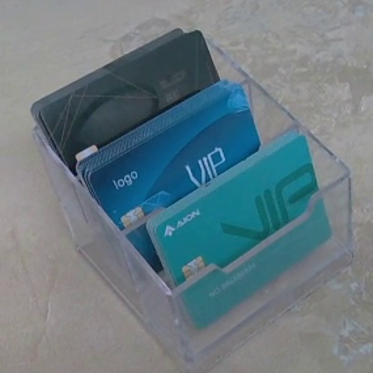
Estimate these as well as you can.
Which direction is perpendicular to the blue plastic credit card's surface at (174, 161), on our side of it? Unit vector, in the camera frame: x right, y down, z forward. x=0.52, y=0.01, z=-0.86
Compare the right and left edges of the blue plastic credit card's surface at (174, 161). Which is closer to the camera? left
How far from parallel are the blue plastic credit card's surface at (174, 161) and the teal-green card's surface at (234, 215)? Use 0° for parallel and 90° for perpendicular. 4°
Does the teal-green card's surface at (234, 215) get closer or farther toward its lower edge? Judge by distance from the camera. farther
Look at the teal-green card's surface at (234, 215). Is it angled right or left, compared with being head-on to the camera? right
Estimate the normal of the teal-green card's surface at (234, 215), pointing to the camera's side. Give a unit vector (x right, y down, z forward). x=0.54, y=0.08, z=-0.84
